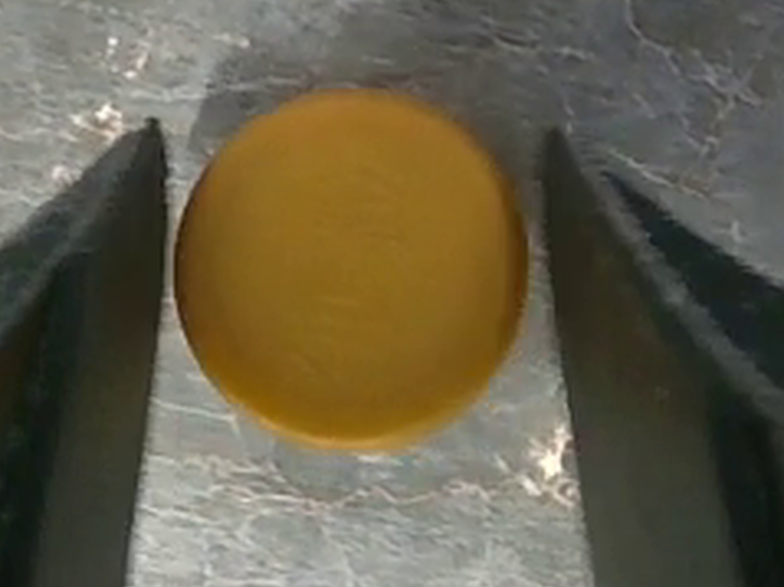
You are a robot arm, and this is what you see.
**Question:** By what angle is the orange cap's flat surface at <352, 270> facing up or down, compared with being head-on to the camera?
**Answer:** down by 7 degrees

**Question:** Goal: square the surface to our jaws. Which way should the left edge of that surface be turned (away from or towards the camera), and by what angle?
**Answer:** turn it towards the camera by 3 degrees

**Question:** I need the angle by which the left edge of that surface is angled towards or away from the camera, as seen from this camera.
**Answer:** away by 4 degrees

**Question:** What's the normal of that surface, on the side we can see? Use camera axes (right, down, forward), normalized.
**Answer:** (-0.03, 0.14, -0.99)

